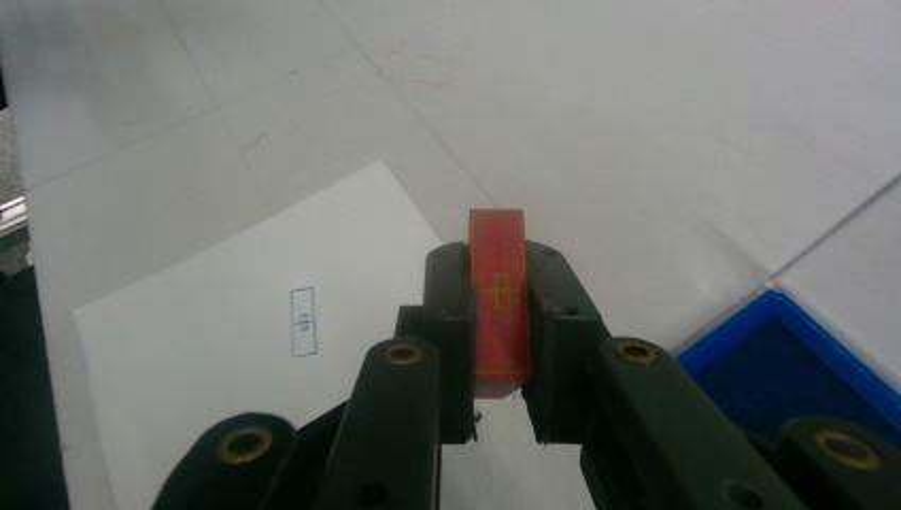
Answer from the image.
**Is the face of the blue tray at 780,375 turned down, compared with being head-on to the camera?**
no

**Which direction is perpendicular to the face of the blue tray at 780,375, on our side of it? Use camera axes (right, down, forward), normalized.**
[-0.07, -0.48, -0.87]

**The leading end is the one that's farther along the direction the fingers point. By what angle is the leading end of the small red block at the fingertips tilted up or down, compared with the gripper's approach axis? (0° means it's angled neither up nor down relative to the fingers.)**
48 degrees up

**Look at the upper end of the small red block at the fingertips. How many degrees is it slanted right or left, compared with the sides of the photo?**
2 degrees left

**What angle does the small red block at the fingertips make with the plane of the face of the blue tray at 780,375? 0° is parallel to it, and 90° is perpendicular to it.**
5 degrees

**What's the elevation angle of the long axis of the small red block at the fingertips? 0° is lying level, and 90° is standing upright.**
7 degrees

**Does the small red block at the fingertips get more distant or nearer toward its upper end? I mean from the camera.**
more distant

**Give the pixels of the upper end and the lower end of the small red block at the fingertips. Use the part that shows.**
497,208 and 502,396

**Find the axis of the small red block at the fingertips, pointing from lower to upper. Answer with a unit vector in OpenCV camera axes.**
[0.02, -0.91, 0.40]

